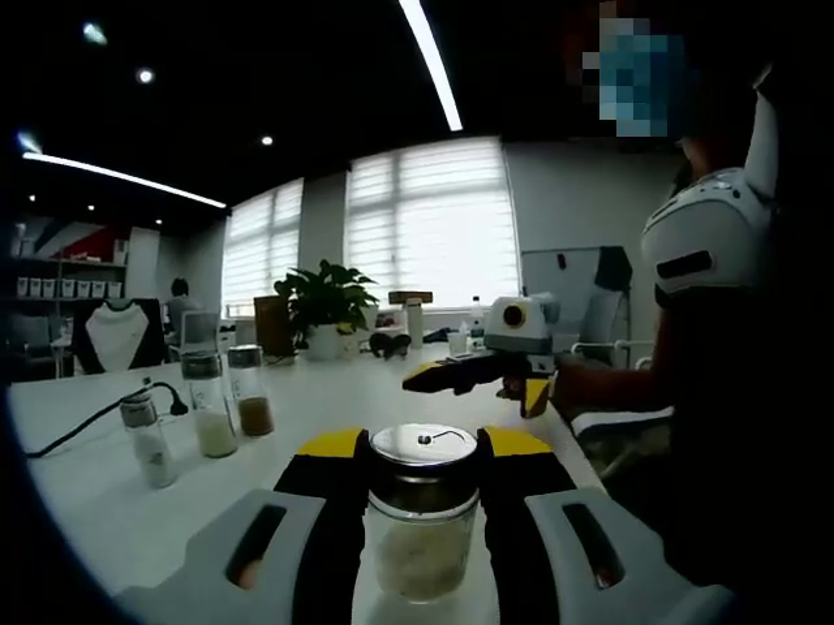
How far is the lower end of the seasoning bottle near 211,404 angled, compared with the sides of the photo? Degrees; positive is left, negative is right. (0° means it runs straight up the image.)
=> -12
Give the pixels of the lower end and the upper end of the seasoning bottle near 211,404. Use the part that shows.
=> 224,455 and 203,351
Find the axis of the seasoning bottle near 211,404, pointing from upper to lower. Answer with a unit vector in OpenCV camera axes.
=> (0.04, 1.00, 0.01)
